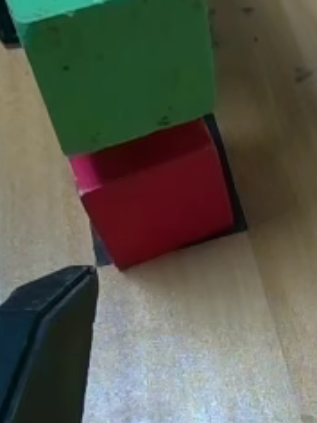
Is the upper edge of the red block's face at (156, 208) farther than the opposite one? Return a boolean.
false

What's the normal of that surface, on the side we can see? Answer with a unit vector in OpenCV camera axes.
[0.27, 0.68, -0.68]

